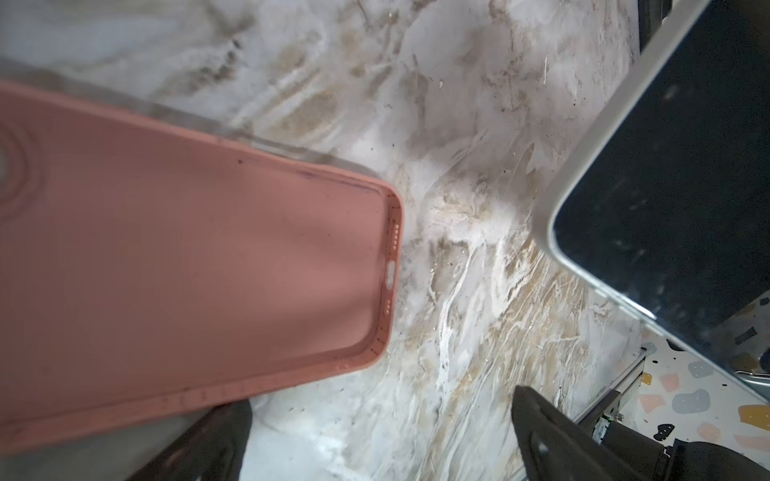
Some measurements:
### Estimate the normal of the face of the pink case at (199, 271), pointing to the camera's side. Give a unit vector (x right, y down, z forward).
(0.64, 0.08, -0.76)

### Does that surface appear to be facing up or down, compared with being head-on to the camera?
Down

